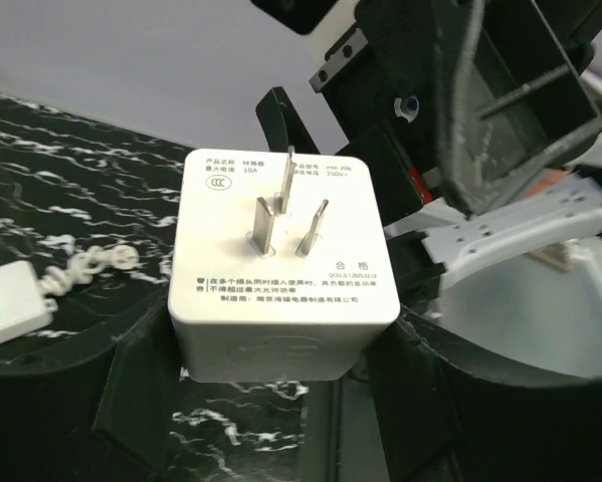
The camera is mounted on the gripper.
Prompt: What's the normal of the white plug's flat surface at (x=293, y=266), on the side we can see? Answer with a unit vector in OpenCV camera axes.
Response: (0.14, -0.54, -0.83)

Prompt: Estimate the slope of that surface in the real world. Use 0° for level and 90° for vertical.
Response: 11°.

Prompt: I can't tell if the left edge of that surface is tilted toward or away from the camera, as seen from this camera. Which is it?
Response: Toward.

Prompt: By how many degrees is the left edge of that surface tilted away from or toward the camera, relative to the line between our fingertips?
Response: Toward by 5°.

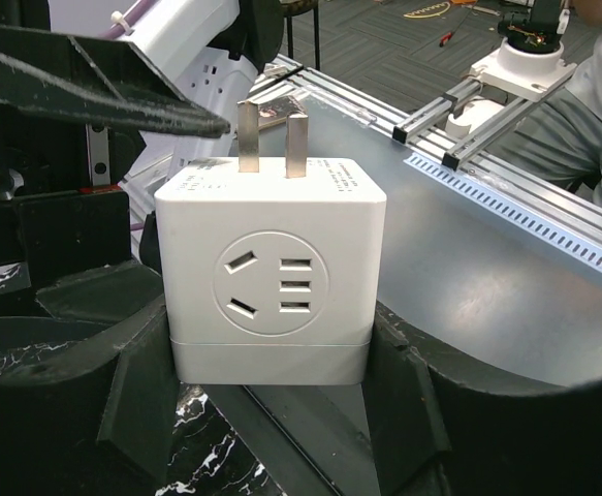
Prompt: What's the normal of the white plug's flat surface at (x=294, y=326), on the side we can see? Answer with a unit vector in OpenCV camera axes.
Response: (0.05, 0.37, -0.93)

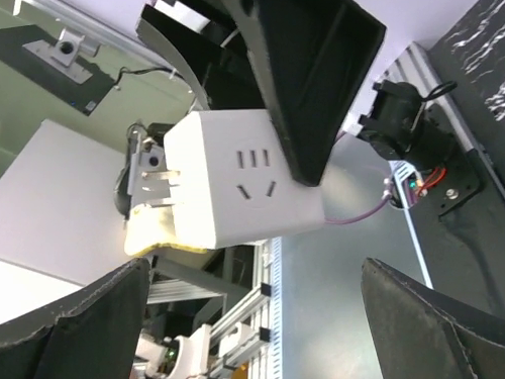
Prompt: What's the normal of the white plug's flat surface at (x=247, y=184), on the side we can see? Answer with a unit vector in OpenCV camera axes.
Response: (0.41, -0.07, -0.91)

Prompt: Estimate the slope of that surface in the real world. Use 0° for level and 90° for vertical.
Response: 88°.

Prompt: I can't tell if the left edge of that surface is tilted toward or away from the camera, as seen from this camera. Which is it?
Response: Toward.

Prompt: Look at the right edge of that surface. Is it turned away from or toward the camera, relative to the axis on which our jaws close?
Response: Away.

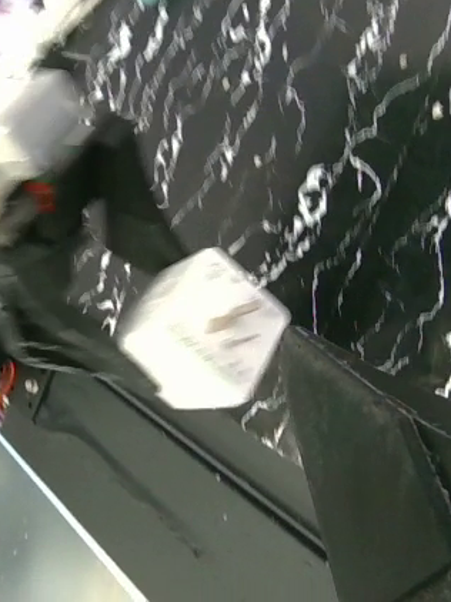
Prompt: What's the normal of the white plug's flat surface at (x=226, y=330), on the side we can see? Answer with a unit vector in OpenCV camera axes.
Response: (0.54, -0.19, -0.82)

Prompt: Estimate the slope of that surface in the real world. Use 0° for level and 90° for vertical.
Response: 67°.

